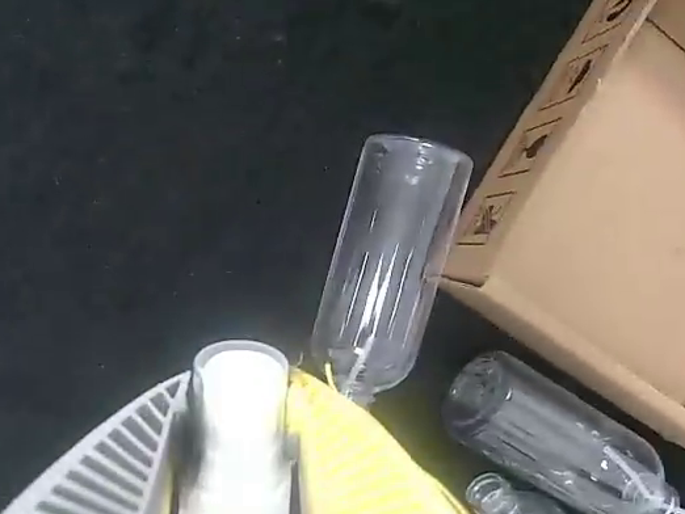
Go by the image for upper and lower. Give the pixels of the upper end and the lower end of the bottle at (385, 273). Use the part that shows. (424, 140) and (349, 401)
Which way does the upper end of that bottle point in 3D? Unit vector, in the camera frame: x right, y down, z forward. (0.26, -0.96, 0.03)
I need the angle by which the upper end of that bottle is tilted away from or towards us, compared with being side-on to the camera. Away by 1 degree
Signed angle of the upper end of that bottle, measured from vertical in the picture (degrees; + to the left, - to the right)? -16
